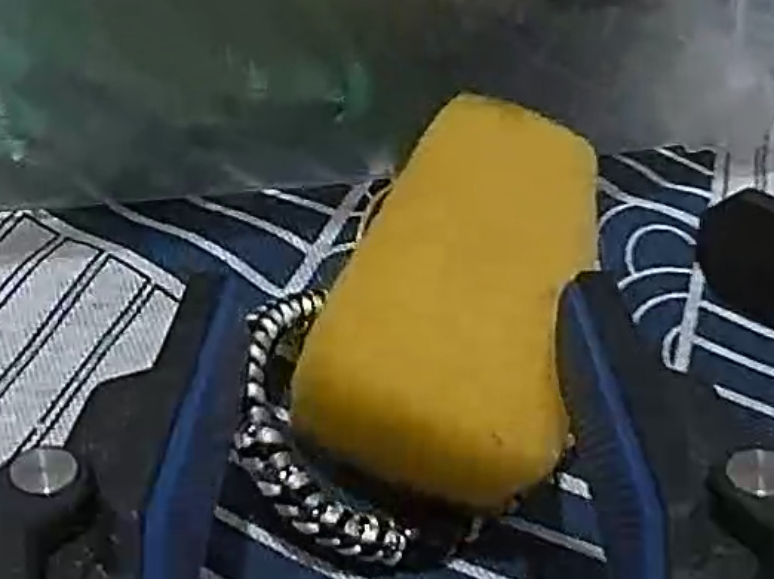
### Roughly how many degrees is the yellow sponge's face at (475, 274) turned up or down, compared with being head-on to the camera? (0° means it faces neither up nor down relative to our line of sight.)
Up by 40°

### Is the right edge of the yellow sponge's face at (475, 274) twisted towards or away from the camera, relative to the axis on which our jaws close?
Away

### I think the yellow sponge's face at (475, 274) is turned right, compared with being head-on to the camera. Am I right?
Yes

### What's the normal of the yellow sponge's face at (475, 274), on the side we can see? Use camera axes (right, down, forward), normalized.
x=0.23, y=-0.60, z=-0.77

